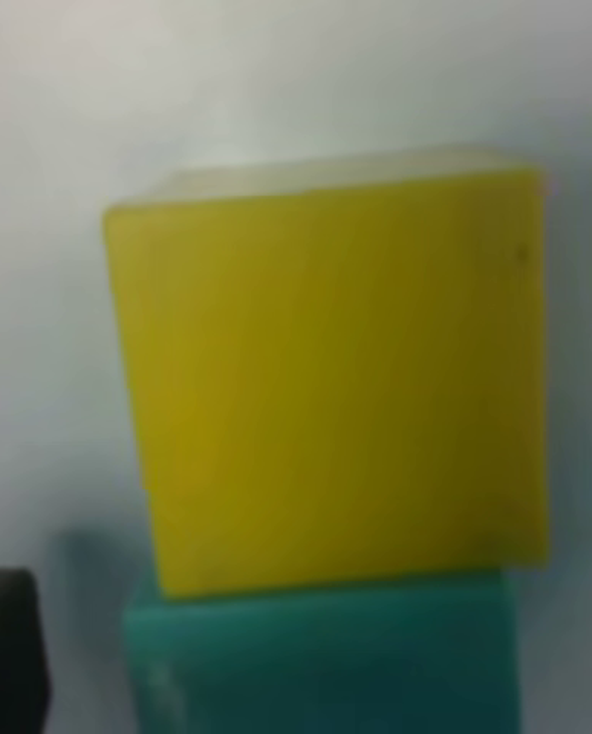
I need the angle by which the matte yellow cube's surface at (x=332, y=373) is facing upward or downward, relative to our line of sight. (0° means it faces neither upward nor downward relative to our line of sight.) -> 16° down
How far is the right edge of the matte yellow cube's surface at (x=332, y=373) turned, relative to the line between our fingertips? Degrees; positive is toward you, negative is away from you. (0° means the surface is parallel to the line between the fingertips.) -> -2
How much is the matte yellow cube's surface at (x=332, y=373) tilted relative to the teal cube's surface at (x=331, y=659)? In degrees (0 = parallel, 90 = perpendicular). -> 3°
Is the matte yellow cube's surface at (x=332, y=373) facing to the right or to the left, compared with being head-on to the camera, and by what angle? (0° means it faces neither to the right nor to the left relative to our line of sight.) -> 4° right
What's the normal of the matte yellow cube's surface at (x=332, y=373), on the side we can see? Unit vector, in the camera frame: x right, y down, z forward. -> [0.03, 0.26, -0.97]
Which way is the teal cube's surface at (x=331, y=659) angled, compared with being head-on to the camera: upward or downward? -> down
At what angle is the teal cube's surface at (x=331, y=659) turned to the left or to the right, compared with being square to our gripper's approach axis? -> 1° right
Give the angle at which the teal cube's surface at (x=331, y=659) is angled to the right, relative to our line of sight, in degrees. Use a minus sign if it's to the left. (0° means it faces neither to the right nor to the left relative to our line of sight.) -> 3
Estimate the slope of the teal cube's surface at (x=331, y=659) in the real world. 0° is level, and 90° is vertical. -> 2°
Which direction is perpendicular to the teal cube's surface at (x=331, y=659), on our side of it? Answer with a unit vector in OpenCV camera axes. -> [0.02, 0.21, -0.98]
